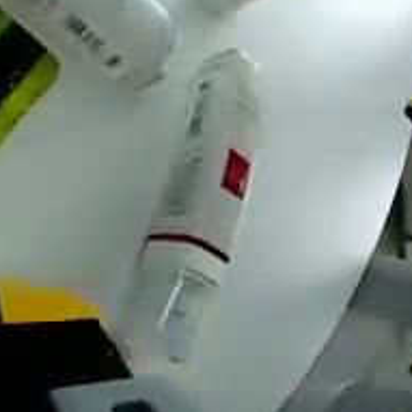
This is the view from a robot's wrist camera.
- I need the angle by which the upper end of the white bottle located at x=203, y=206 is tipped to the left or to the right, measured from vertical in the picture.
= 16° right
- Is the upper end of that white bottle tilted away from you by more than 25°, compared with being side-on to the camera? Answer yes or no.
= no
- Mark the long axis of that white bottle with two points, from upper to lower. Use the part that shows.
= x=233, y=50 and x=146, y=355
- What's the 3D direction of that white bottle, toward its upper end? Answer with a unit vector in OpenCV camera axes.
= [0.25, -0.94, 0.23]
